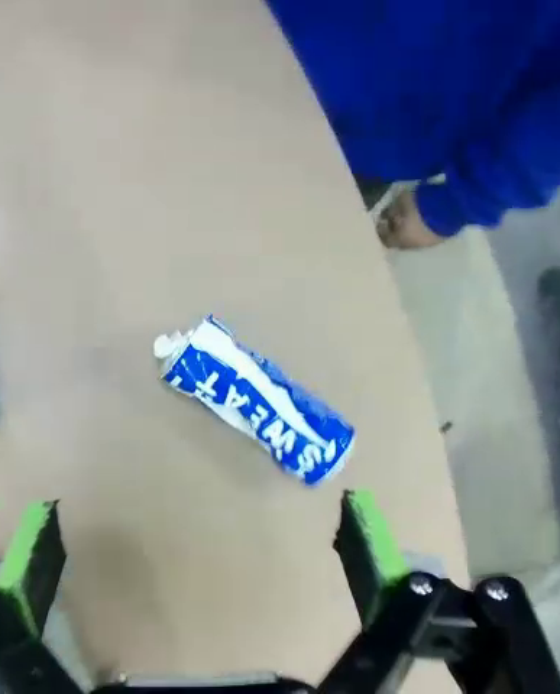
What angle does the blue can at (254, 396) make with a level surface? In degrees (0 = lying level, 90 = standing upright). 3°
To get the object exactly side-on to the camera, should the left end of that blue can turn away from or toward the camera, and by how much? Turn it away from the camera by 16°
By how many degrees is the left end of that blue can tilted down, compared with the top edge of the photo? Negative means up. -38
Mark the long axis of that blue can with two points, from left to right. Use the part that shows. (164, 327) and (344, 466)
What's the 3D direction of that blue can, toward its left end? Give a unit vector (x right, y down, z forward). x=-0.76, y=-0.61, z=-0.24
